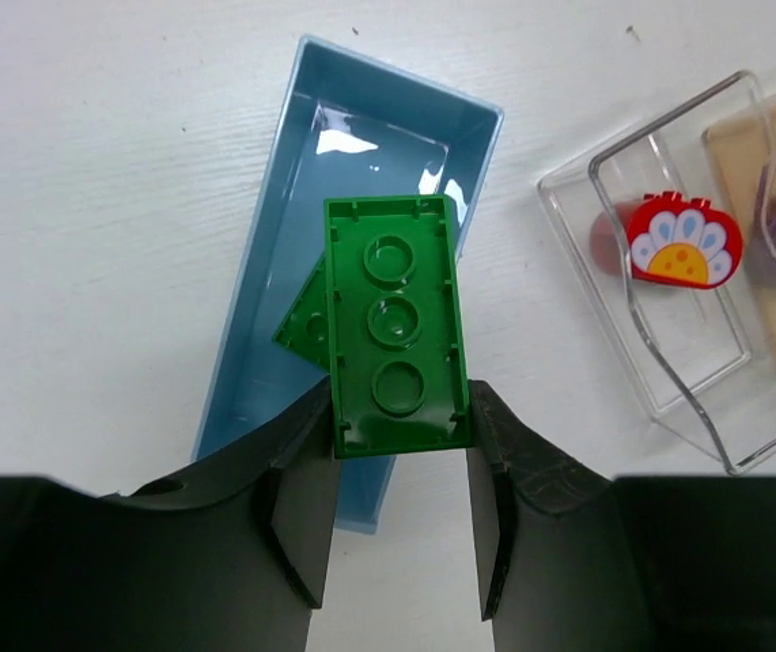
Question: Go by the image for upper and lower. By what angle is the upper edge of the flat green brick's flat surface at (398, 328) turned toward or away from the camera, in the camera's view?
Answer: 13 degrees away

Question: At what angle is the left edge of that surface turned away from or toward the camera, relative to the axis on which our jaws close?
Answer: 4 degrees toward

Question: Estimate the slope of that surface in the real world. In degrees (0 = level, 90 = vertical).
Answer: 23 degrees

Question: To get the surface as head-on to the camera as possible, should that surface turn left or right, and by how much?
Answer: Turn it 1 degree left

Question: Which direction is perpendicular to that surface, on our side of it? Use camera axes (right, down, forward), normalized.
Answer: x=0.00, y=-0.22, z=-0.97

